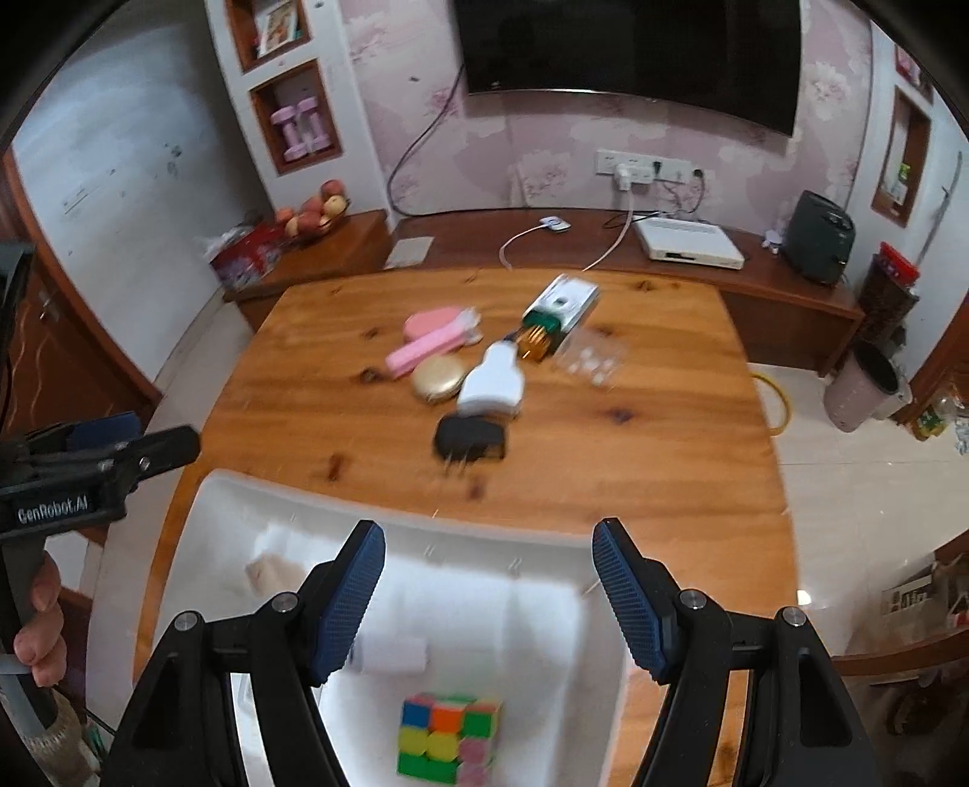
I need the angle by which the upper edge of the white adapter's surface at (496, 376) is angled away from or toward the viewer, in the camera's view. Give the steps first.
Normal (right, down, forward): x=-0.10, y=-0.72, z=-0.69
Result: 48° away from the viewer
